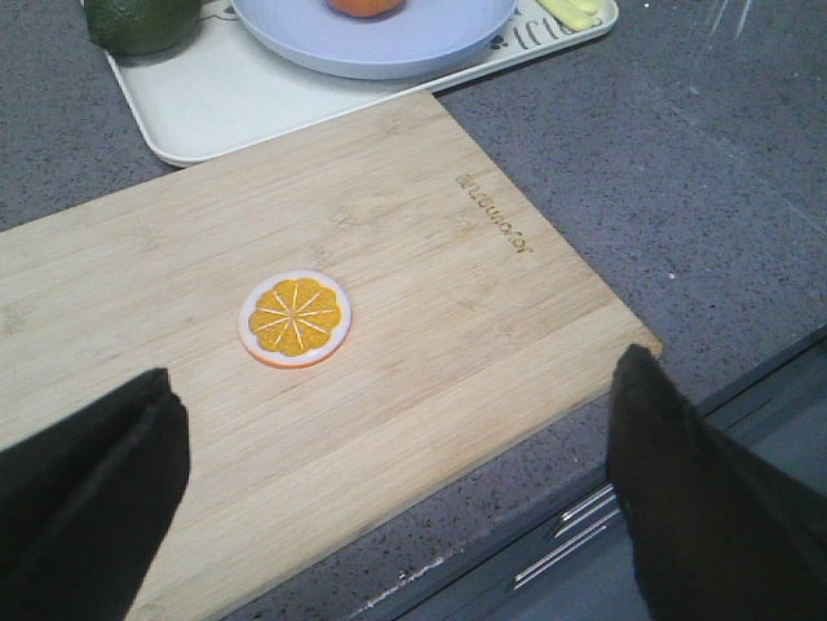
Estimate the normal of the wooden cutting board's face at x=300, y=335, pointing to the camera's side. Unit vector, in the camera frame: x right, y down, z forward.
x=0.04, y=-0.55, z=-0.84
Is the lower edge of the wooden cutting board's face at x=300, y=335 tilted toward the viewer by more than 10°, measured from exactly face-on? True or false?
true
